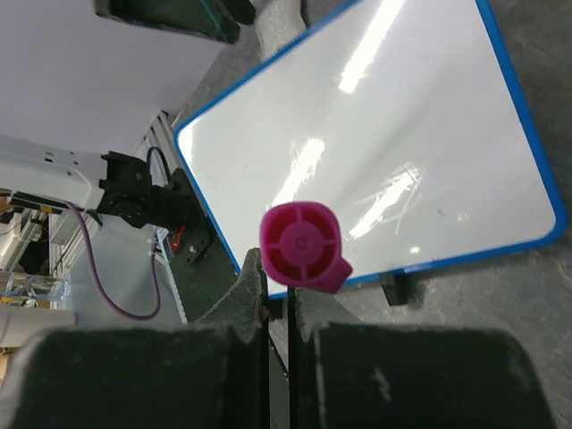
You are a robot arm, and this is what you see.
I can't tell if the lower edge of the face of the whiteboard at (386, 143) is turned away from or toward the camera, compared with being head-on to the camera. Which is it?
away from the camera
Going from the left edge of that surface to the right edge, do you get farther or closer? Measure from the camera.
closer
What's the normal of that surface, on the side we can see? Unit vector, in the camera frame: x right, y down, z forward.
x=-0.48, y=0.35, z=-0.80
